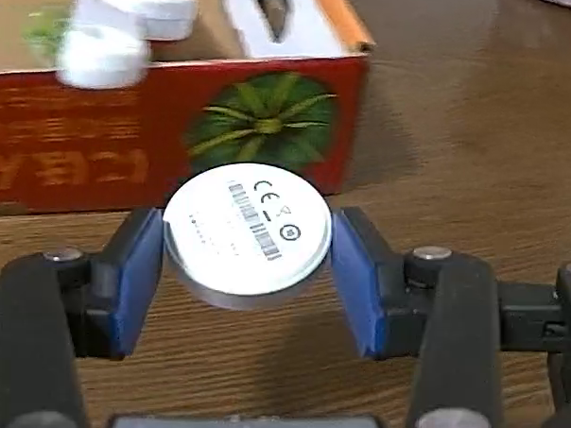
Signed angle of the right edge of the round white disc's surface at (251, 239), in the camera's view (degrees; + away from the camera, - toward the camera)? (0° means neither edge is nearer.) 1
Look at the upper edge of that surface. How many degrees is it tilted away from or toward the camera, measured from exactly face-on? Away from the camera by 38 deg.
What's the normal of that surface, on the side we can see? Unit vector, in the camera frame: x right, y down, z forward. [0.04, -0.65, -0.76]
